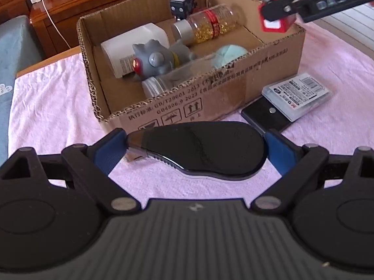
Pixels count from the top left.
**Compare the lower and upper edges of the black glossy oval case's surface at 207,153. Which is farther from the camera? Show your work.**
Normal (right, down, forward): x=-0.09, y=-0.64, z=-0.76
Result: Upper

